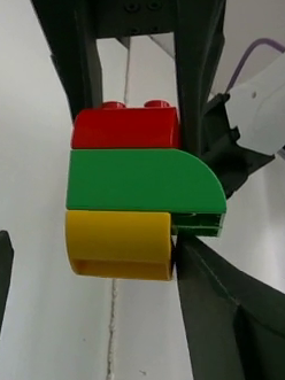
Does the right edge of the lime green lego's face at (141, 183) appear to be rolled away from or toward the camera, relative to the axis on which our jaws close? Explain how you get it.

Normal (right, down, forward): (-0.12, -0.27, -0.95)
Line between the fingertips: (1.00, -0.01, 0.07)
Result: Toward.

